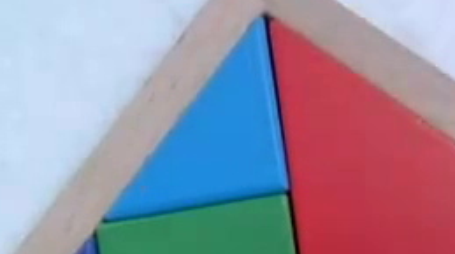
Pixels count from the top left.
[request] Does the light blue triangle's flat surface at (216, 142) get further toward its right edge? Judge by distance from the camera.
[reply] no
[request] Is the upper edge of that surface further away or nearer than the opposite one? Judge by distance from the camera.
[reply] further away
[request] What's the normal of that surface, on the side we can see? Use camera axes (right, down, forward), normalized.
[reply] (-0.19, -0.40, -0.89)
